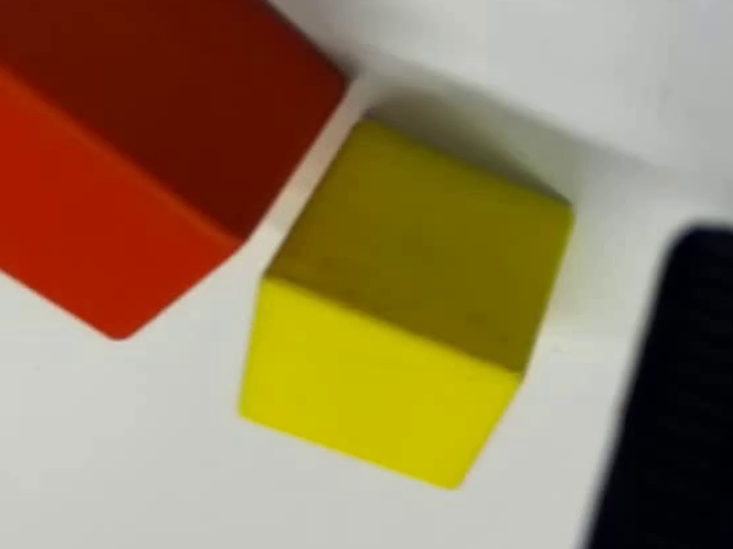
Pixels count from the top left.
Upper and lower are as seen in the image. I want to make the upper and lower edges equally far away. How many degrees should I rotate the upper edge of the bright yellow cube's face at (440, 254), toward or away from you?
turn it toward me by 41 degrees
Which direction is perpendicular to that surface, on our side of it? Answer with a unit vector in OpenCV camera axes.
[0.18, -0.62, -0.76]
